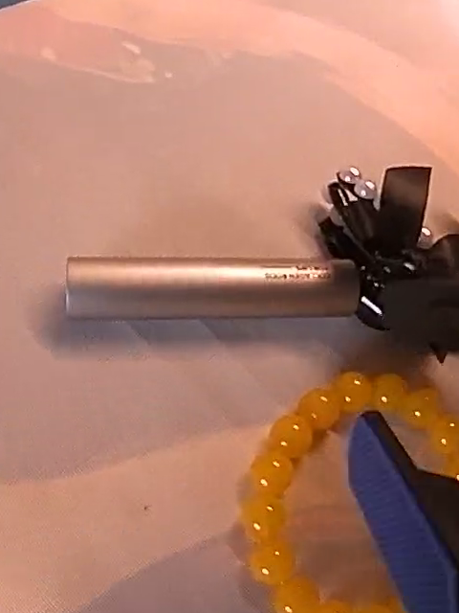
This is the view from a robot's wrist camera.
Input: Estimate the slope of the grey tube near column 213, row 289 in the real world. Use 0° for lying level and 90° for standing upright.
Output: 0°
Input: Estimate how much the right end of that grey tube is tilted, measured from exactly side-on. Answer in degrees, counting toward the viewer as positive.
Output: -13
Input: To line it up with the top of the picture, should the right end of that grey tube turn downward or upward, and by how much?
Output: 0°
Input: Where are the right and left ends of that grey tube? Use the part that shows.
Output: column 360, row 290 and column 66, row 288
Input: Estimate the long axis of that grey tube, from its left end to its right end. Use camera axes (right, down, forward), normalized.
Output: [0.97, 0.00, 0.23]
